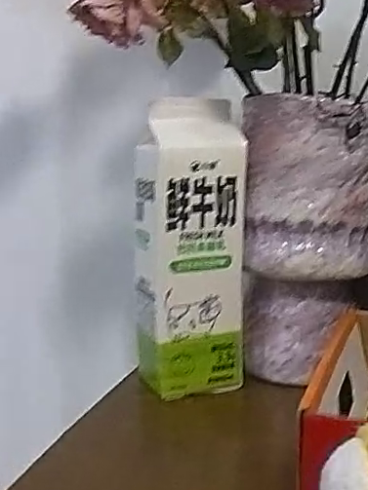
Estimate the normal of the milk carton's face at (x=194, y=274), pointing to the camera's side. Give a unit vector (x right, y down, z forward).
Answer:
(0.31, 0.14, -0.94)
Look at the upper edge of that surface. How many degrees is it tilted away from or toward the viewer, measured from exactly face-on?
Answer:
11 degrees toward the viewer
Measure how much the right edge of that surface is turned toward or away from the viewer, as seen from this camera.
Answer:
19 degrees away from the viewer
